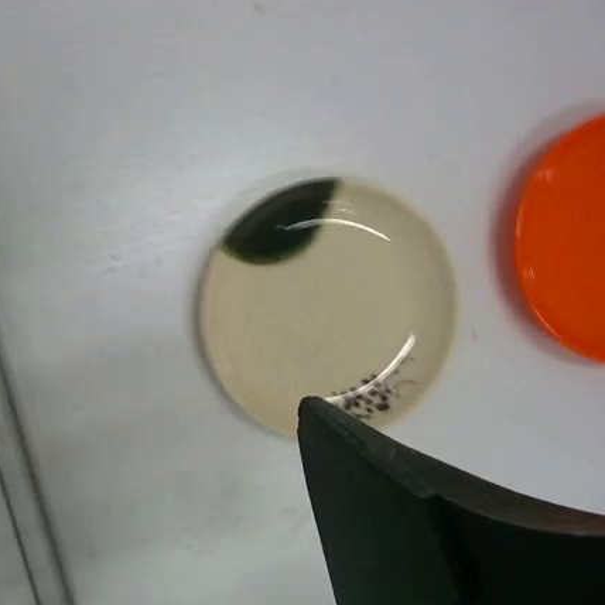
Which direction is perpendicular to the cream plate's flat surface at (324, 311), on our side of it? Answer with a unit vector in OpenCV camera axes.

x=0.29, y=0.00, z=-0.96

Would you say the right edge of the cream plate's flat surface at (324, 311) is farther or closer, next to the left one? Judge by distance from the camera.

Farther.

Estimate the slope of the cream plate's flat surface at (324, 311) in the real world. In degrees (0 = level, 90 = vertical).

1°.

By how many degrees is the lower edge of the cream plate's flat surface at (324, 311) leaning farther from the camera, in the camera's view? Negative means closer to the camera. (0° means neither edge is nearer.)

1

